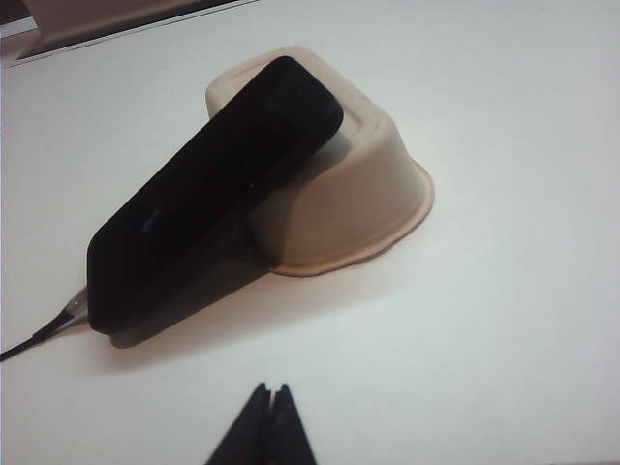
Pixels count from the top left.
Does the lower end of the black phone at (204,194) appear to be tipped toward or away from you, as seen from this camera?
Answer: Away from me.
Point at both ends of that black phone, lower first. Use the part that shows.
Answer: (82,321) and (315,76)
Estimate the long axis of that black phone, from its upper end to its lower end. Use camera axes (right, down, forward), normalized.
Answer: (-0.70, 0.70, 0.13)
